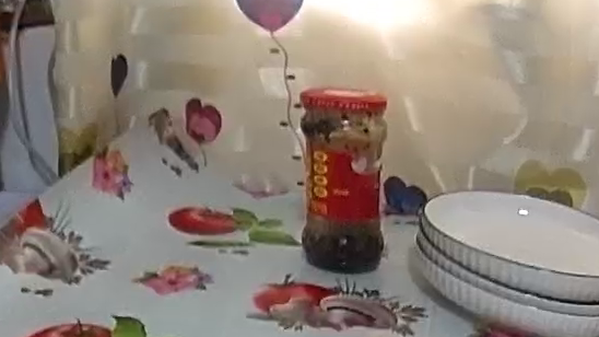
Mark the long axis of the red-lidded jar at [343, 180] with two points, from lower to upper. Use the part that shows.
[342, 272] and [341, 88]
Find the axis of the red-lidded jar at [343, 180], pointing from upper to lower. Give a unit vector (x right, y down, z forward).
(0.00, 0.97, 0.23)
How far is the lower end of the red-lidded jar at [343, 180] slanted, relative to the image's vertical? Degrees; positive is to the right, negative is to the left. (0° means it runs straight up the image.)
0
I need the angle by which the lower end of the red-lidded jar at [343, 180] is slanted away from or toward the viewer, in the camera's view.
away by 14 degrees
